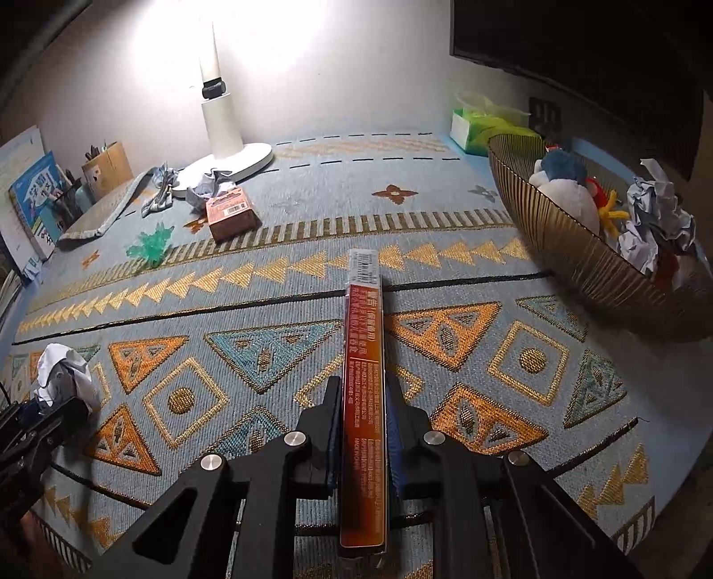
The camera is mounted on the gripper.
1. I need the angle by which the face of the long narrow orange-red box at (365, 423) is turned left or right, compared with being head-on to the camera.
Right by 6 degrees.
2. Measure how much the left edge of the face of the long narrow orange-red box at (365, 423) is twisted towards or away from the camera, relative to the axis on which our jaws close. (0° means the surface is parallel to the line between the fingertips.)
Towards by 4 degrees.
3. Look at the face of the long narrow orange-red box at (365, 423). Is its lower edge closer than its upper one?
Yep.
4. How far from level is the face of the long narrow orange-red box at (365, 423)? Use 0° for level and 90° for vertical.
7 degrees.
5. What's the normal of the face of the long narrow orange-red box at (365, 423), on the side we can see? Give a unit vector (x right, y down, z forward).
(0.07, -0.66, -0.74)
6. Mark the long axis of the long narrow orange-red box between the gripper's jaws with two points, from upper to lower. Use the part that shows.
(363, 249) and (363, 557)
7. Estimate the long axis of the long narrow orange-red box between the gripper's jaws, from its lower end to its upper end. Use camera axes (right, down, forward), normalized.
(0.01, -0.74, 0.67)
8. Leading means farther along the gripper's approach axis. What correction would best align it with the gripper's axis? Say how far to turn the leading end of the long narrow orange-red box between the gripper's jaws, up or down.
Turn it down by 39 degrees.
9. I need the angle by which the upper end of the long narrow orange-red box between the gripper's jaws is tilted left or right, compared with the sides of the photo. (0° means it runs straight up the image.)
0 degrees.
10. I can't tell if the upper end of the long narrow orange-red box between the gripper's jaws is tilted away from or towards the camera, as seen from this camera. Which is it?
Away.
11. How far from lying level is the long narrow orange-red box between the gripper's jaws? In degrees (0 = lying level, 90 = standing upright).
1 degree.
